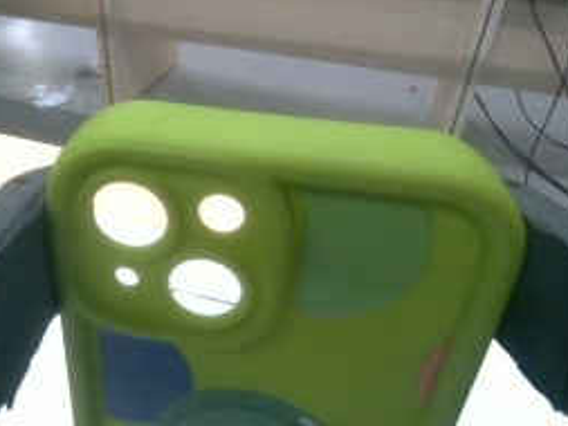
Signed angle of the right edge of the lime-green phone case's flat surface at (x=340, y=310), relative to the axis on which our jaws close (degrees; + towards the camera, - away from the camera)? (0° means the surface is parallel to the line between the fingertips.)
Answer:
7
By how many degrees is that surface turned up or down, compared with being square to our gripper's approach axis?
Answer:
2° down
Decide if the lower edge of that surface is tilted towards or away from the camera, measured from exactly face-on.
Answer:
away from the camera
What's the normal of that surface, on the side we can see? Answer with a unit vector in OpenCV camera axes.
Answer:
x=0.02, y=0.43, z=-0.90
